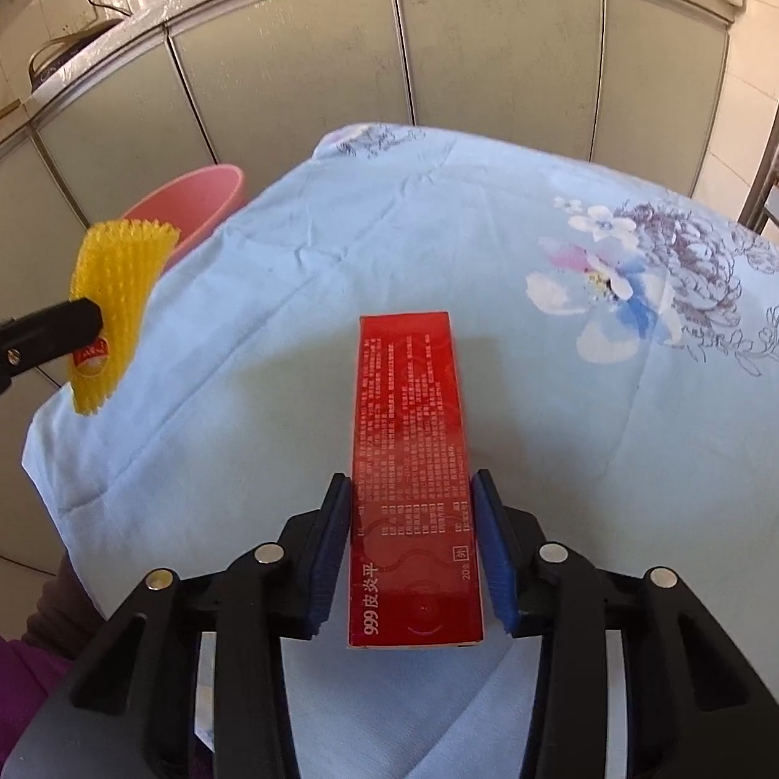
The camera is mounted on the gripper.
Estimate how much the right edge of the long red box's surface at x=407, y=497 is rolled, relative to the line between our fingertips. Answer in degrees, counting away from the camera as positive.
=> -4
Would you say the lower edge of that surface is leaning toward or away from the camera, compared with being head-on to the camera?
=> Toward
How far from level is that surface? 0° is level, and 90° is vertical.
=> 5°
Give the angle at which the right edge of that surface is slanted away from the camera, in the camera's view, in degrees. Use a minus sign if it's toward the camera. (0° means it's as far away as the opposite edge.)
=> -4
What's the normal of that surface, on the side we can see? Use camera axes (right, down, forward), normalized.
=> x=-0.10, y=-0.58, z=-0.81
